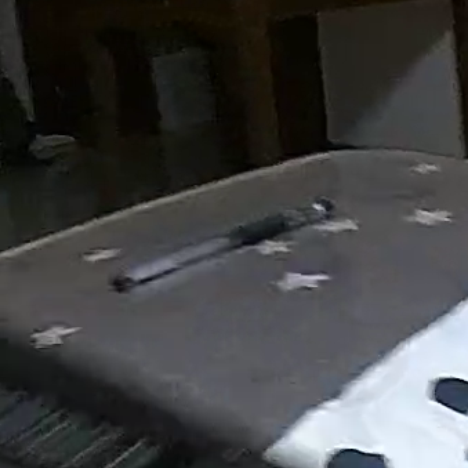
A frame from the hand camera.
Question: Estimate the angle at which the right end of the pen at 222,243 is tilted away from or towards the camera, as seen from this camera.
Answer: Away by 27 degrees

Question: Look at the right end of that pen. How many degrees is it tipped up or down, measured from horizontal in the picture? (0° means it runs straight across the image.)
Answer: Up by 20 degrees

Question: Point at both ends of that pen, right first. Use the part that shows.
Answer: 332,204 and 112,286

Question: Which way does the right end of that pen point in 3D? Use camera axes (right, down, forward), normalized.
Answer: [0.83, -0.30, 0.47]

